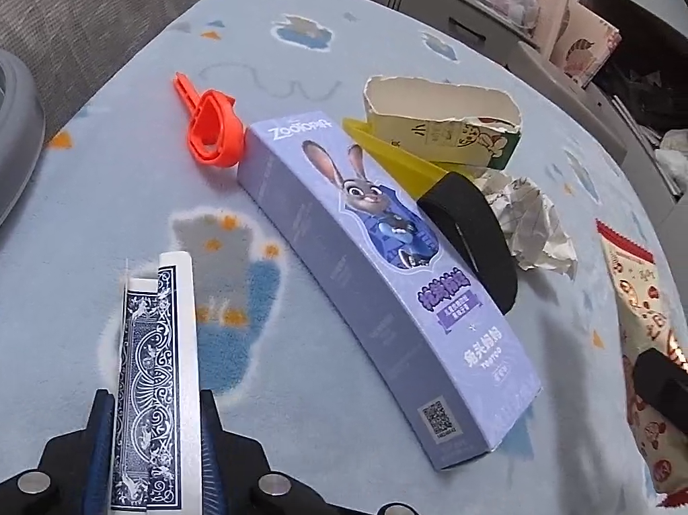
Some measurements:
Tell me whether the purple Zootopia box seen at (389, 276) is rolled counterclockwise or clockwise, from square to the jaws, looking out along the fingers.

CCW.

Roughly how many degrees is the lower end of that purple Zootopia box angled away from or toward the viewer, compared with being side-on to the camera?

16 degrees toward.

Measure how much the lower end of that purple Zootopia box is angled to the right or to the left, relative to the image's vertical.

35 degrees right.

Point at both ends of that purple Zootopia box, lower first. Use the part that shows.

(490, 452) and (257, 118)

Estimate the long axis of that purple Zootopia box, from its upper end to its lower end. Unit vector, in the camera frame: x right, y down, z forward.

(0.57, 0.76, -0.32)

